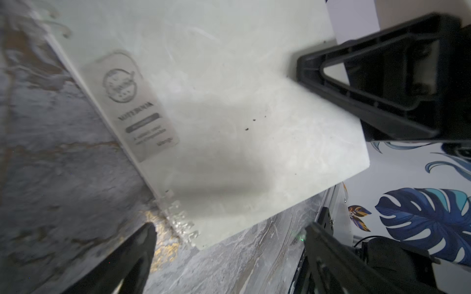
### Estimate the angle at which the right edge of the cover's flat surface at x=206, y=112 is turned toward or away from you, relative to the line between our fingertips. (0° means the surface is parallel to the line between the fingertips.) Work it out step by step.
Normal (right, down, forward): [0.13, 0.32, -0.94]
Line between the fingertips: [1.00, 0.00, 0.02]
Result: Away by 6 deg.

